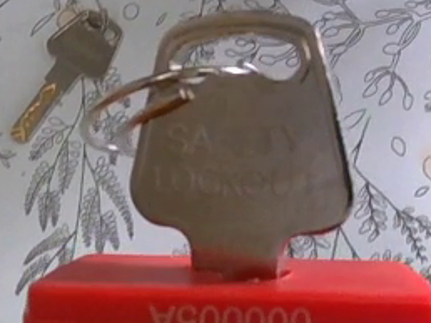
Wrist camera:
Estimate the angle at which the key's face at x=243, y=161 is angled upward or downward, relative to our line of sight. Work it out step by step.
Normal (right, down, forward): (-0.16, 0.03, -0.99)
Result: 1 degree downward
